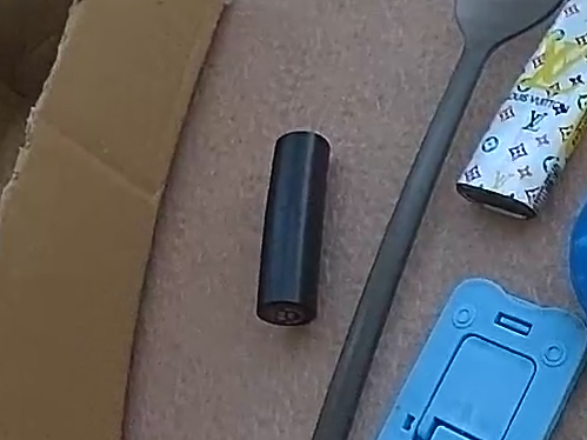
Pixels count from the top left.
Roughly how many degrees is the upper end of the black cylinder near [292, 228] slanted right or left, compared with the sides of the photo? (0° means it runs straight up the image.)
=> 7 degrees right
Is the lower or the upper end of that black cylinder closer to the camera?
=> Lower
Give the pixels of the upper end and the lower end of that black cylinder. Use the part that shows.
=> [306, 130] and [283, 326]
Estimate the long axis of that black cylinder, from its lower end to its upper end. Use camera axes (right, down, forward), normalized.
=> (0.09, -0.88, 0.47)
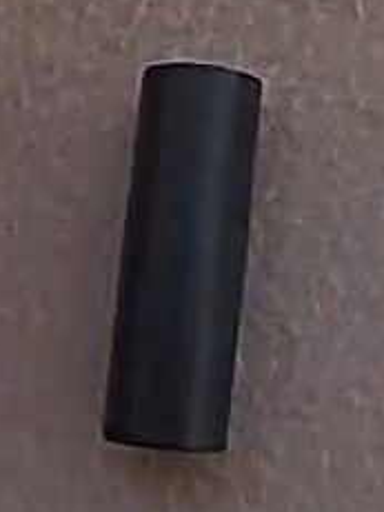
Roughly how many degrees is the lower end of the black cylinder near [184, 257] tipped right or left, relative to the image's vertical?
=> 7 degrees left
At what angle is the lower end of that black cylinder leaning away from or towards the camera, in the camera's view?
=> 4 degrees towards
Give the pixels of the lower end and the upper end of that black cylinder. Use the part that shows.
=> [161, 450] and [207, 63]
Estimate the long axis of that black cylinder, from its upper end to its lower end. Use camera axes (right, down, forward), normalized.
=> (-0.12, 0.99, -0.08)
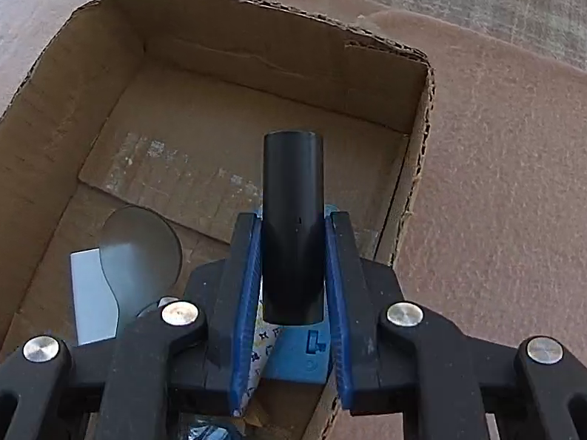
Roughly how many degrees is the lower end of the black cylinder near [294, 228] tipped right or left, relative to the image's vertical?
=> 1 degree left
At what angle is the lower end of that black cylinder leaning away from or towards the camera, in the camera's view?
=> 2 degrees away
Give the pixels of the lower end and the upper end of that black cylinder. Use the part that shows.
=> [293, 325] and [295, 130]
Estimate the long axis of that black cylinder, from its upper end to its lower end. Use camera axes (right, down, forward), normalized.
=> (-0.01, 1.00, 0.01)
